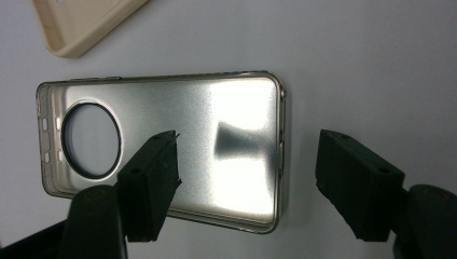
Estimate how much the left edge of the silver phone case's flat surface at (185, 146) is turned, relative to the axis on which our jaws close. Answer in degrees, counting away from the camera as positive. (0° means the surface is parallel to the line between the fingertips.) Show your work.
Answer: Normal (right, down, forward): x=-0.36, y=0.07, z=-0.93
Line between the fingertips: x=1.00, y=0.00, z=0.00
Result: 21
